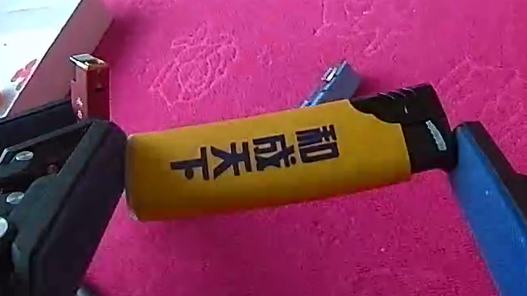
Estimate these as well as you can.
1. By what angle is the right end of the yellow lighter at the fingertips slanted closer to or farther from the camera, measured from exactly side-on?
2 deg closer
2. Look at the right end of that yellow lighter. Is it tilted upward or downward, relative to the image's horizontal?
Up
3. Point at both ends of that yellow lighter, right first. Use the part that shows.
[448, 118] and [124, 183]
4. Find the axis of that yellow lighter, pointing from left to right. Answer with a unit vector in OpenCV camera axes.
x=0.98, y=-0.19, z=-0.08
